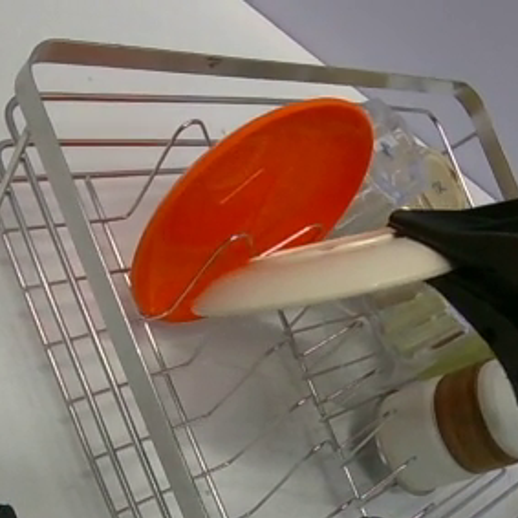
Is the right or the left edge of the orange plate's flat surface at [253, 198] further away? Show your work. Normal (right, down, forward): x=0.59, y=0.69, z=-0.43
Result: right
